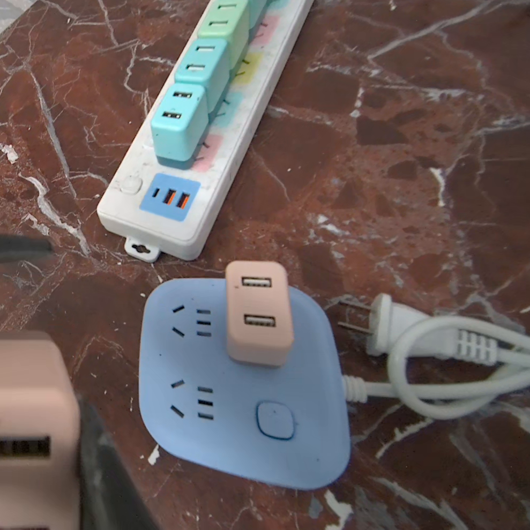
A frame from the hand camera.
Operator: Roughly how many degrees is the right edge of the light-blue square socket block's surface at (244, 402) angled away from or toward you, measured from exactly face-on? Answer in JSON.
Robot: {"direction": "away", "degrees": 3}
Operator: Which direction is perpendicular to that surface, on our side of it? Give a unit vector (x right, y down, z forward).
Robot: x=0.09, y=-0.40, z=-0.91
